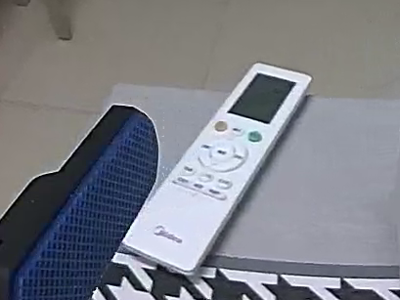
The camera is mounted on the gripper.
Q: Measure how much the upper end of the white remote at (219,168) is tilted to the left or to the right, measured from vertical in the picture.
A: 35 degrees right
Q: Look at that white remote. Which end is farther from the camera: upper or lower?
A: Upper
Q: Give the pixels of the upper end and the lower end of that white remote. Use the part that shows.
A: (292,63) and (148,272)
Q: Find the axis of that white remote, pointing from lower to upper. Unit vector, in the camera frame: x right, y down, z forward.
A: [0.50, -0.66, 0.56]
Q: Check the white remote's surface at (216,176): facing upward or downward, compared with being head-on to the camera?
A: Up
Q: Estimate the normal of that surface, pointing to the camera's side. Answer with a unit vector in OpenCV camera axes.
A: [-0.11, -0.68, -0.72]
